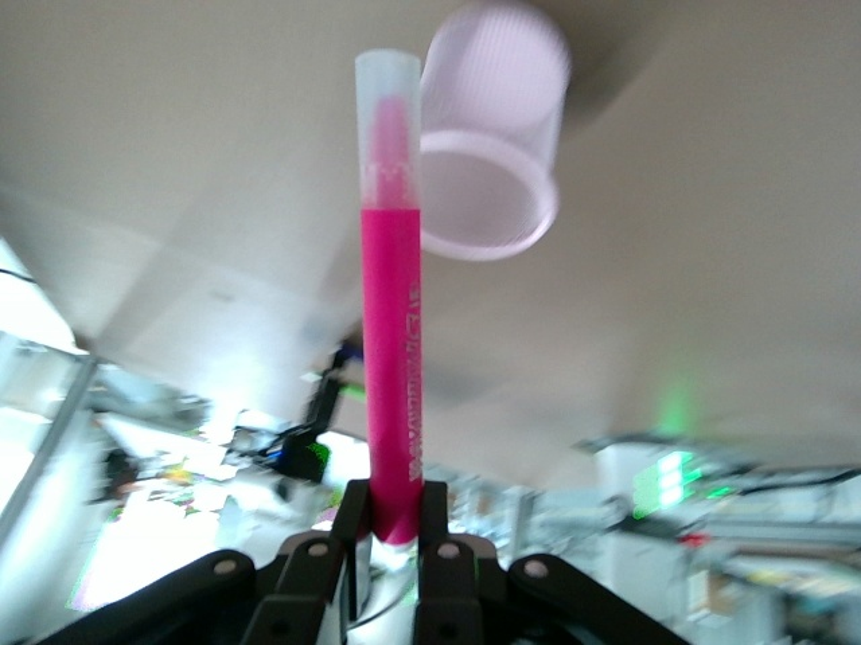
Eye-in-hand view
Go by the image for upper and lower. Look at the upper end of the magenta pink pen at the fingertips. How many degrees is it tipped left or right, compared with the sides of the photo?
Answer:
1 deg left
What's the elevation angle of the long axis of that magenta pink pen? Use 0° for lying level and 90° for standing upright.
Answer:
48 deg
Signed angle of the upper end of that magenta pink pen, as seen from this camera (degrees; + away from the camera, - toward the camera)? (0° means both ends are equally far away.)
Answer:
-17
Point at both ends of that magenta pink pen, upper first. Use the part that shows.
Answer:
386,50 and 397,569
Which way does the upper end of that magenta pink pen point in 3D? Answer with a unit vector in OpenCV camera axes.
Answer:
[0.00, -0.97, -0.25]
